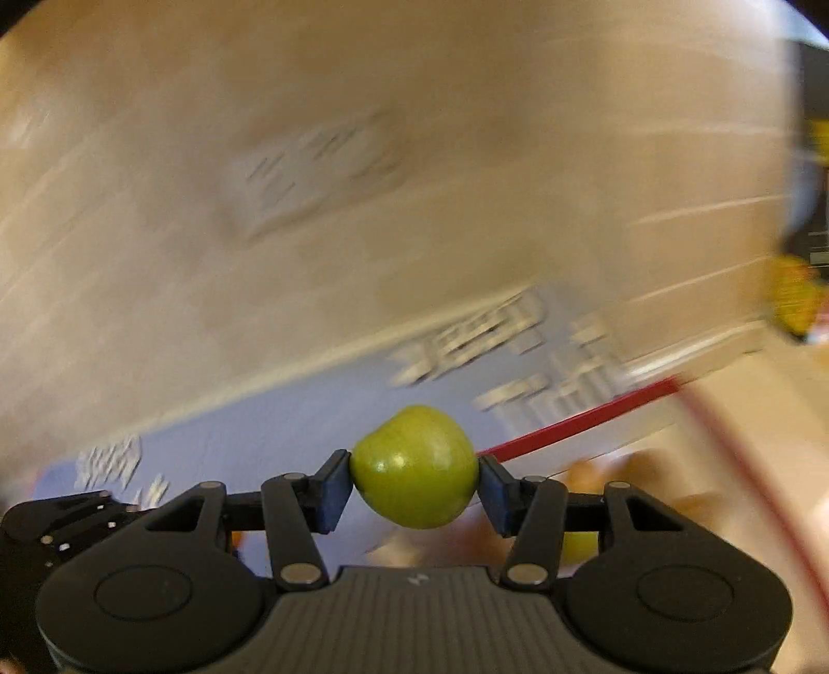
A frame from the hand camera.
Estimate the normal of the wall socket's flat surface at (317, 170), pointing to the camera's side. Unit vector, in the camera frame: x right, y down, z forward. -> (0.20, 0.53, -0.82)
